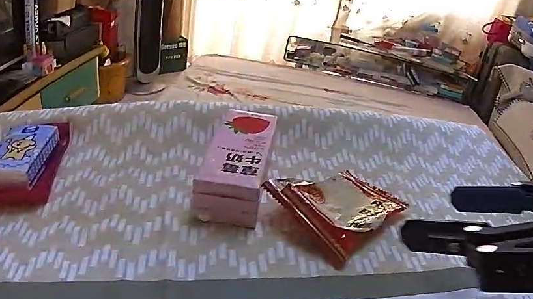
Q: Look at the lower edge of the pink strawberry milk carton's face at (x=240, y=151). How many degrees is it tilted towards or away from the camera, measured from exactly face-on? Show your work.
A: Normal (right, down, forward): [0.10, -0.85, -0.51]
Result: 58° towards the camera
